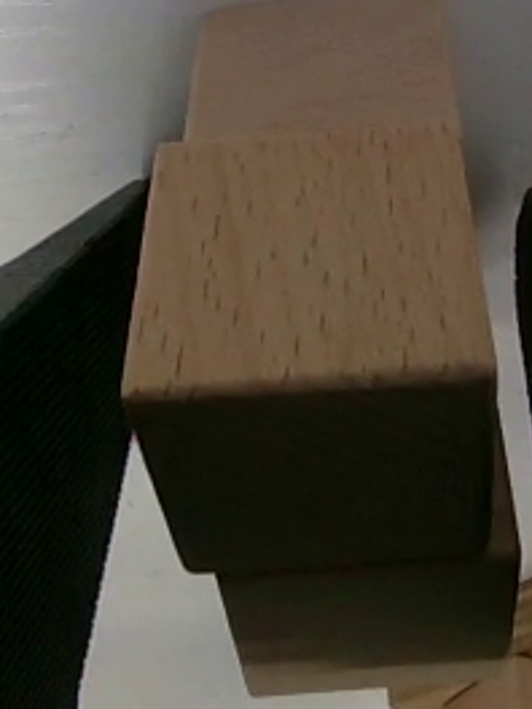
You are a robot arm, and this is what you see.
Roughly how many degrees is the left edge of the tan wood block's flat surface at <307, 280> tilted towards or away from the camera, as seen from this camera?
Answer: away from the camera by 7 deg
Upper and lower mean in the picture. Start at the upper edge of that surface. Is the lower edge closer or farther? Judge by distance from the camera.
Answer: closer
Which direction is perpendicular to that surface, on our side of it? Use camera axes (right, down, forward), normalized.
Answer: x=-0.12, y=-0.55, z=-0.83
